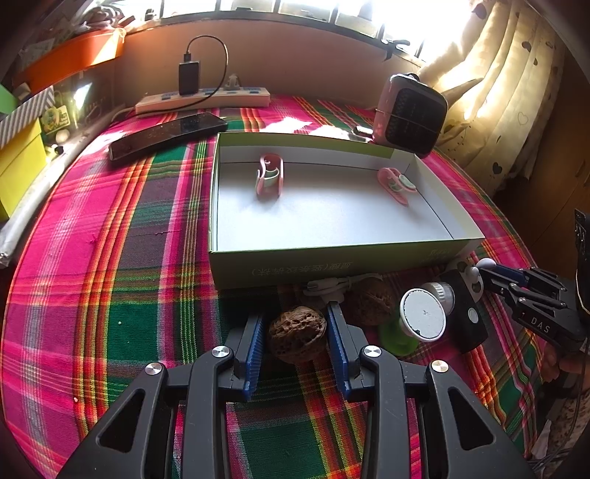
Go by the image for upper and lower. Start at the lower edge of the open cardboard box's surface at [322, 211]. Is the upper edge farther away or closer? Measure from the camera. Farther away.
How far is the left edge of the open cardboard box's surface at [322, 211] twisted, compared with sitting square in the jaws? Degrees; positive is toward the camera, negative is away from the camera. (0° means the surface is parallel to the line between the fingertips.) 10
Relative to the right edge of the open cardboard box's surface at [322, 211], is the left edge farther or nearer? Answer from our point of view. Nearer.
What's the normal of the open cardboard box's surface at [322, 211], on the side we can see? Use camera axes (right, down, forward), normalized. (0.19, -0.63, -0.75)
